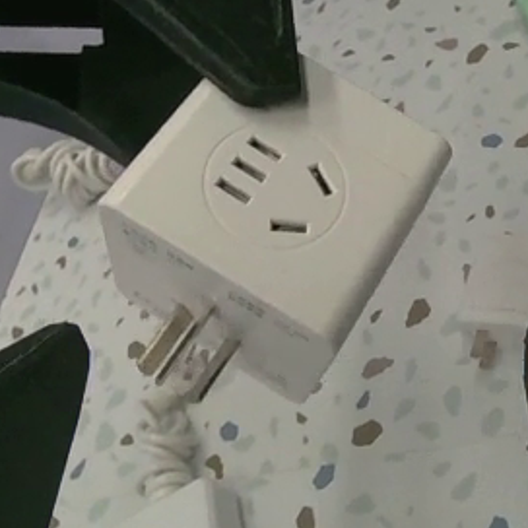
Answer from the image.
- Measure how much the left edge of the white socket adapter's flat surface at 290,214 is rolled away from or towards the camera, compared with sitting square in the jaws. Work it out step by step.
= Normal (right, down, forward): [0.08, -0.34, -0.94]
Line between the fingertips: [1.00, 0.01, -0.09]
Result: Towards by 9°.
